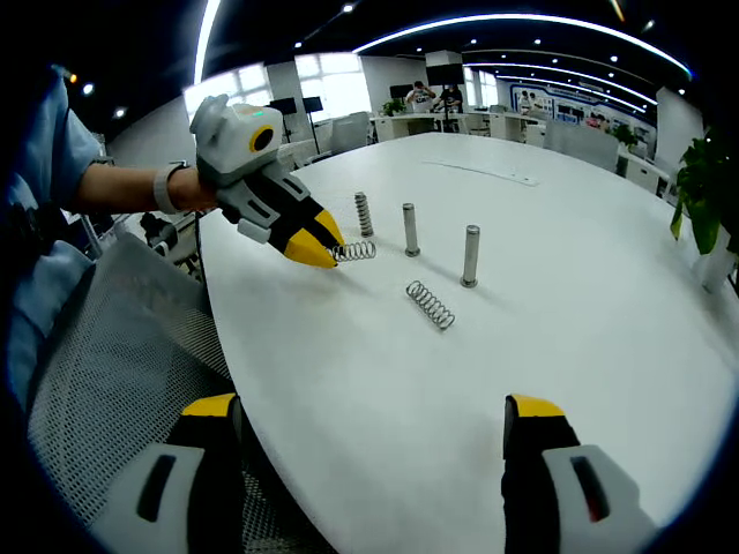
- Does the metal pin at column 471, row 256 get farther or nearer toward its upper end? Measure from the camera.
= Nearer.
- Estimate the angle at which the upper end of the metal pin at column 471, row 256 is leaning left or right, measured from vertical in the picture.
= 6° right.
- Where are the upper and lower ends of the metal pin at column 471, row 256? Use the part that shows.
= column 473, row 225 and column 467, row 287
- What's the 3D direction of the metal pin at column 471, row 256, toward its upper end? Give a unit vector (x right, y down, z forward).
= (-0.17, -0.77, -0.62)
